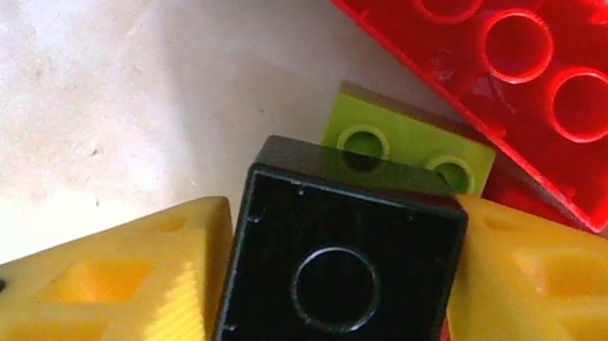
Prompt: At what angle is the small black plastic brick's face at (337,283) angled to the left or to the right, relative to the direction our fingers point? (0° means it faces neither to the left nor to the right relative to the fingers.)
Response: right by 1 degree

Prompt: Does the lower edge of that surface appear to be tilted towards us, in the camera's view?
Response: no

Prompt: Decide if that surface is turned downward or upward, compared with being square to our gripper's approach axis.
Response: up

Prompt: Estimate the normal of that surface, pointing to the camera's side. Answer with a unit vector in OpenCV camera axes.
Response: [-0.03, 0.28, -0.96]

